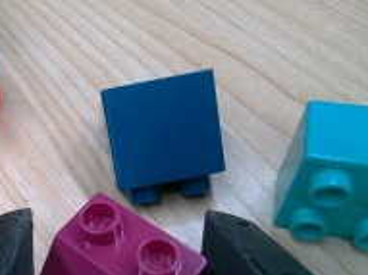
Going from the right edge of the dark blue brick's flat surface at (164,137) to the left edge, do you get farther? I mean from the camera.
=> No
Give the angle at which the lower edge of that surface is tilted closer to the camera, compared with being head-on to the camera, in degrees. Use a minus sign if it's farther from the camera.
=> 0
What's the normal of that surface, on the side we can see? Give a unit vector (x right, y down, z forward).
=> [0.20, 0.00, -0.98]
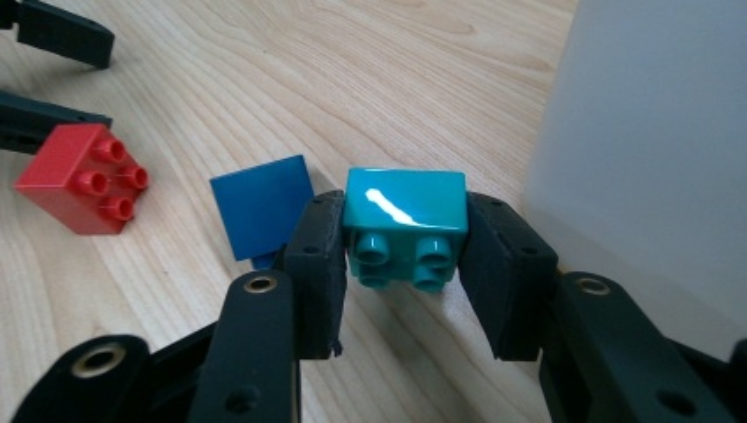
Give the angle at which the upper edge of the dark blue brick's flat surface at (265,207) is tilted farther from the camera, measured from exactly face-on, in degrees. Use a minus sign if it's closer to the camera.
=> -7
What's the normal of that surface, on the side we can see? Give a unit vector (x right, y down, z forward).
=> [0.12, 0.12, -0.99]
